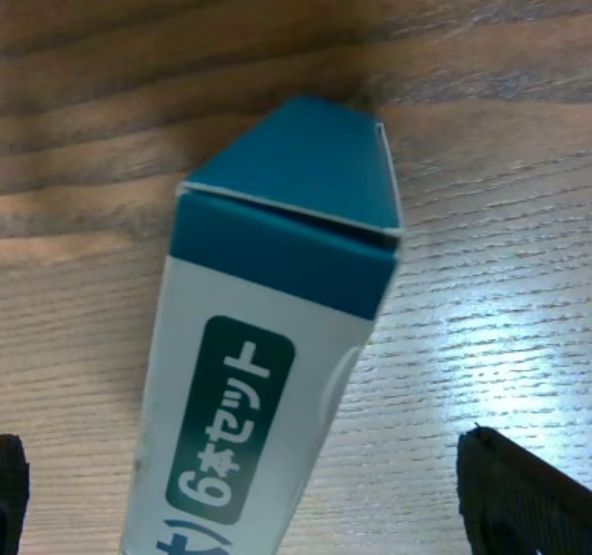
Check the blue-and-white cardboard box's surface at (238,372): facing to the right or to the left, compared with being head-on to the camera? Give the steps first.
Normal (right, down, forward): (-0.09, 0.44, -0.89)
Result: Left
